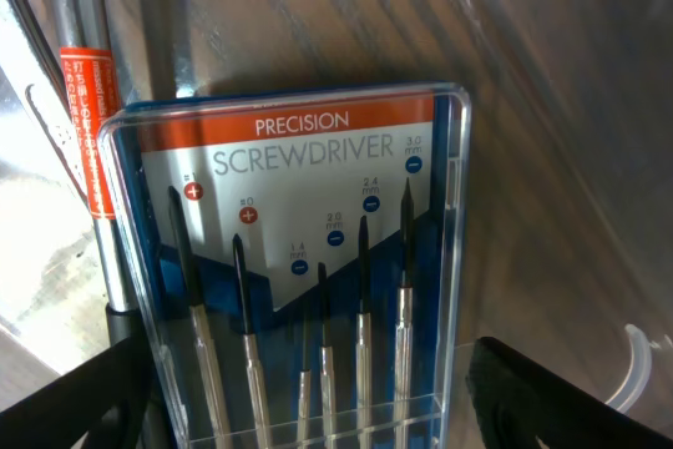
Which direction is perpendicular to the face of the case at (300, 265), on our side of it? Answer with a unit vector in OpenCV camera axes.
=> [0.18, 0.30, -0.94]
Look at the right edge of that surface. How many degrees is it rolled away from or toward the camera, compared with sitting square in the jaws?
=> Away from the camera by 7°.
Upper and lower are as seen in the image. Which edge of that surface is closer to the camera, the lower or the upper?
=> The upper edge.
